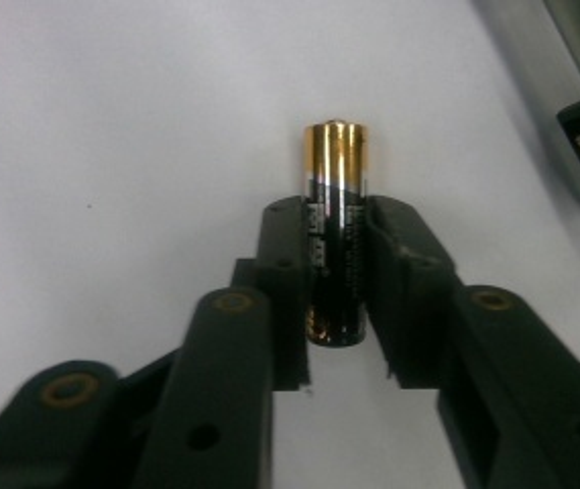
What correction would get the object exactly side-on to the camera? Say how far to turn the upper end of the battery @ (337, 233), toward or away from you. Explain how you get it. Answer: Ends: upper (336, 120); lower (337, 345)
Axis, lower to upper (right, down, forward): (-0.02, -0.99, -0.13)
Result: Turn it away from me by 6 degrees.
